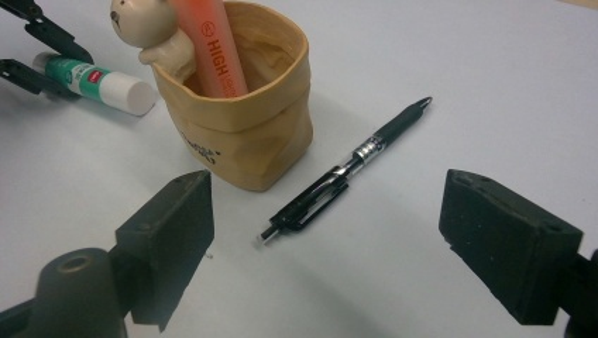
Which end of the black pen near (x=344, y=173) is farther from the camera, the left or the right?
right
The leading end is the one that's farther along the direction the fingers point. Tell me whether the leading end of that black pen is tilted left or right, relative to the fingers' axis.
right
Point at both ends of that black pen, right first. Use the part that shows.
(x=430, y=96) and (x=263, y=244)
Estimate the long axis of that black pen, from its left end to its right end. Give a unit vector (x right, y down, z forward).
[0.73, -0.60, 0.33]
